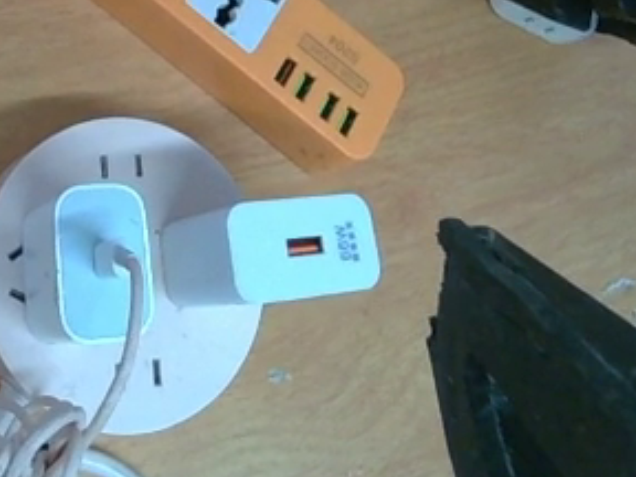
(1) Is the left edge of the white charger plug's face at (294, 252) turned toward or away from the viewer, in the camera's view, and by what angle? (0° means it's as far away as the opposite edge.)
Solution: 31° toward
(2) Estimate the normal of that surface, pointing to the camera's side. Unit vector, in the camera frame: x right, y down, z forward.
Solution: (0.53, -0.11, -0.84)
